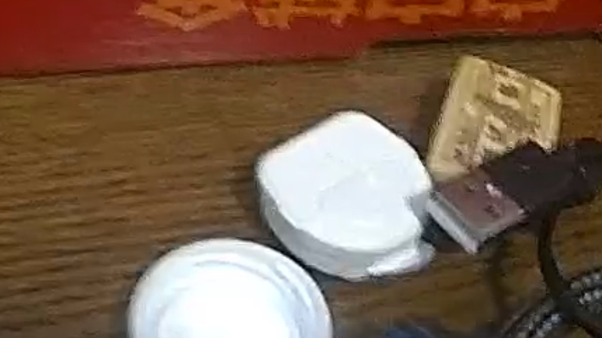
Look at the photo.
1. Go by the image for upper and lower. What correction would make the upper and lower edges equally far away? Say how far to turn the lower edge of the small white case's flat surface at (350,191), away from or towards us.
Turn it away from us by 39 deg.
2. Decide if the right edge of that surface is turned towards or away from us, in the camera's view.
Away.
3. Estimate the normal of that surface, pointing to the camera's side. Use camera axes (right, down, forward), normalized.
x=0.13, y=-0.64, z=-0.76
